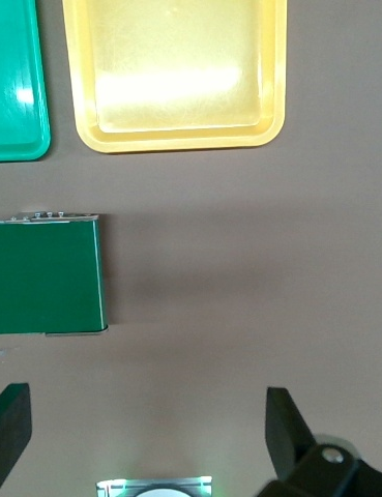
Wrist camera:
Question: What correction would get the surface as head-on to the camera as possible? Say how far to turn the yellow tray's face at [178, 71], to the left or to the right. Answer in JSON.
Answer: {"turn": "none", "degrees": 0}

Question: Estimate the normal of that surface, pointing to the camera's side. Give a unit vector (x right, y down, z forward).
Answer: [0.03, 0.26, -0.97]

